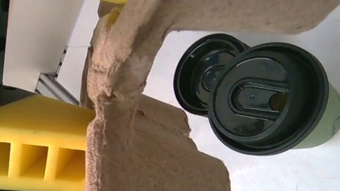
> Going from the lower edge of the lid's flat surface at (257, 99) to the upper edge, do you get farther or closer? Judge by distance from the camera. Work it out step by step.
Normal (right, down, forward): [-0.65, -0.22, -0.73]
Result: Farther
